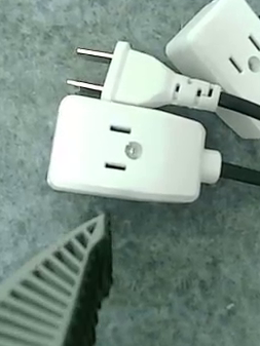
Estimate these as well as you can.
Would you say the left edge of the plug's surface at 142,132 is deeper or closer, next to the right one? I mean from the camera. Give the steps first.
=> Normal (right, down, forward): (0.20, -0.12, -0.97)
Result: Closer.
